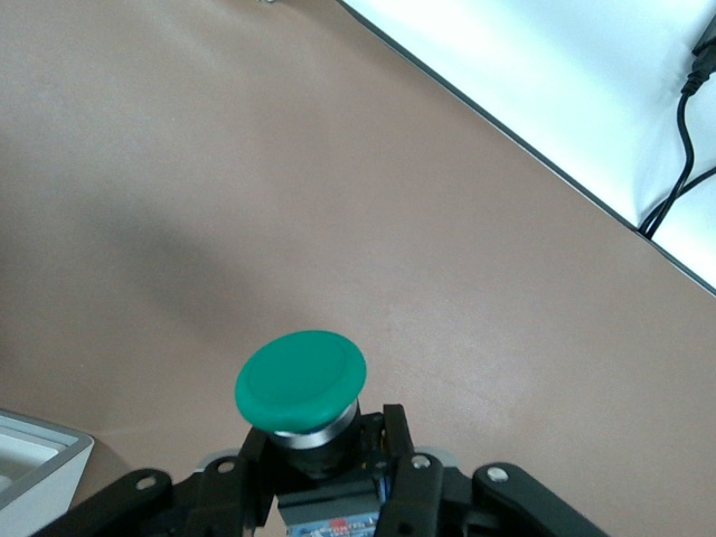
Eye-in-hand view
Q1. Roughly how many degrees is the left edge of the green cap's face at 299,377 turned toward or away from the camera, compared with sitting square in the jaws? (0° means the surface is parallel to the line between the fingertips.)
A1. 6 degrees away.

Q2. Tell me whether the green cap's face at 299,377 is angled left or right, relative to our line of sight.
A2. Left.

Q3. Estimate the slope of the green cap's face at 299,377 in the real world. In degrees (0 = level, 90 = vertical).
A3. 58 degrees.

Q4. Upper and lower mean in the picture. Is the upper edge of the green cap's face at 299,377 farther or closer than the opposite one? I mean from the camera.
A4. Farther.

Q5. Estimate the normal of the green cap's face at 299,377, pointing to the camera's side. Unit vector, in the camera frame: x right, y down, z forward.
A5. [-0.11, -0.85, -0.51]

